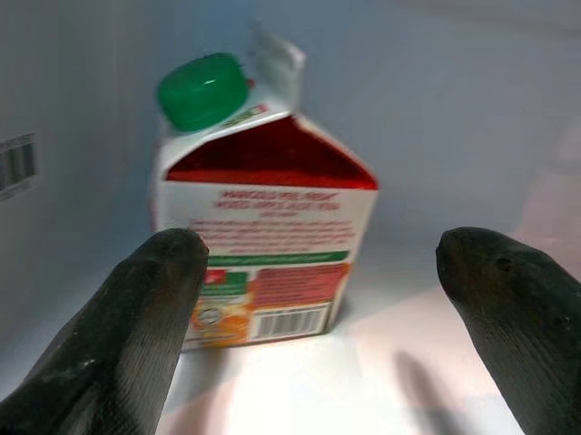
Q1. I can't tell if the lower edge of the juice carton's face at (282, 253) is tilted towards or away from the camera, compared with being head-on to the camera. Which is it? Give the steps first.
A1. Normal (right, down, forward): [0.25, 0.55, -0.80]
Result: Away.

